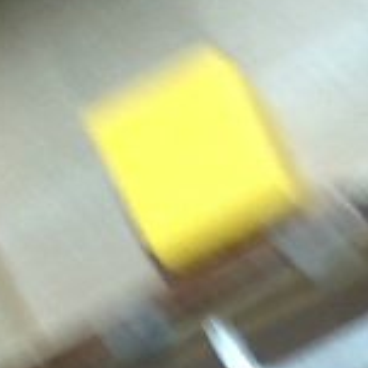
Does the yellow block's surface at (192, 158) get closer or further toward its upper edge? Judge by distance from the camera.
further
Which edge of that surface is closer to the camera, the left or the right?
the right edge
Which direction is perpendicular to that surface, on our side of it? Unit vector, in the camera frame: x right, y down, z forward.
(-0.33, -0.24, -0.91)
